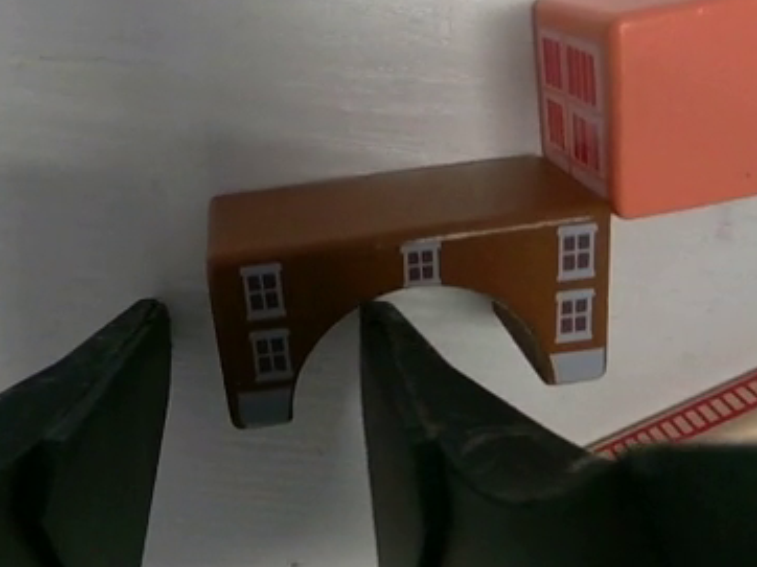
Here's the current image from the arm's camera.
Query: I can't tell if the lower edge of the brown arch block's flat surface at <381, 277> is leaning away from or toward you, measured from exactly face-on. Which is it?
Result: away from me
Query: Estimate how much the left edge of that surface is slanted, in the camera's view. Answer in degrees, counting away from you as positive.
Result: -10
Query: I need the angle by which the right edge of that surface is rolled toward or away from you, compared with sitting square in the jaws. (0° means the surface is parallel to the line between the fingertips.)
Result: 4° away from me
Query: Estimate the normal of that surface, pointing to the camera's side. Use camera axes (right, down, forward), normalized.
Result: x=0.15, y=0.38, z=-0.91
